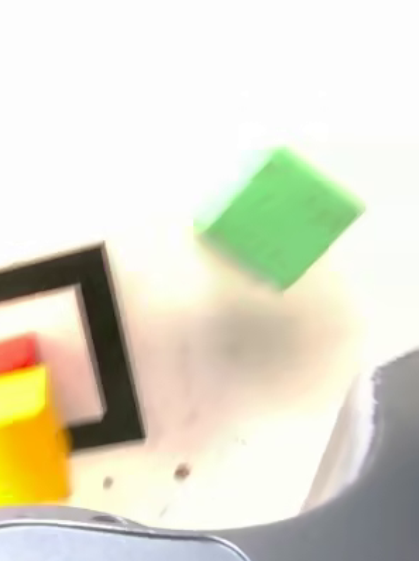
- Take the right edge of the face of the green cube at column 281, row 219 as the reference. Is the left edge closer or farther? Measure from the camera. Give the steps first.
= Normal (right, down, forward): x=0.24, y=0.25, z=-0.94
Result: closer
